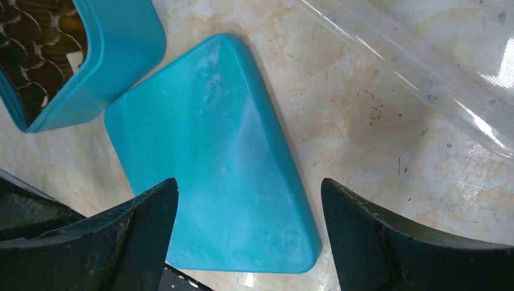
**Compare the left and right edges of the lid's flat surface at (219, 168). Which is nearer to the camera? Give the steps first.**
Normal (right, down, forward): (-0.50, 0.26, -0.83)
Result: right

